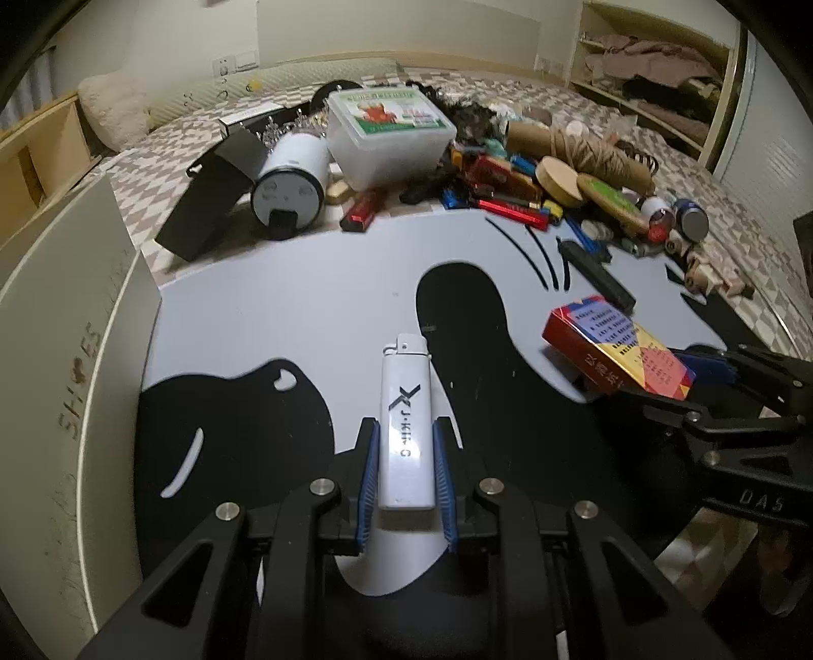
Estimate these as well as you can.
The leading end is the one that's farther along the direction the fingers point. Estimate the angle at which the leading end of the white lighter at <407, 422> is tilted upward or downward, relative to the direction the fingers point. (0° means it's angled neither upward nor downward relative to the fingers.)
upward by 39°
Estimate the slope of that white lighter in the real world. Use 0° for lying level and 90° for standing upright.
0°
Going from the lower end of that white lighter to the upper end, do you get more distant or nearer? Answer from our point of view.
more distant
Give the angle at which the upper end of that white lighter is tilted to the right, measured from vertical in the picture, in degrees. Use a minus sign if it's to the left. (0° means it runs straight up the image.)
0
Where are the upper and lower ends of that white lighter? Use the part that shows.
<407, 333> and <408, 509>
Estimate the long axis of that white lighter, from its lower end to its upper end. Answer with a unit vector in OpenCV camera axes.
(-0.01, -0.78, 0.63)
